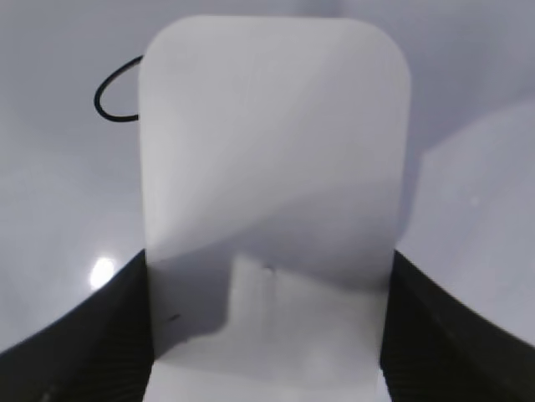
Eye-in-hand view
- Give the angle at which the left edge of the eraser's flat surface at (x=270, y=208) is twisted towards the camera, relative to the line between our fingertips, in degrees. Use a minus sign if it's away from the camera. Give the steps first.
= Normal (right, down, forward): (-0.01, 0.29, -0.96)
Line between the fingertips: (1.00, -0.01, 0.02)
Result: -2
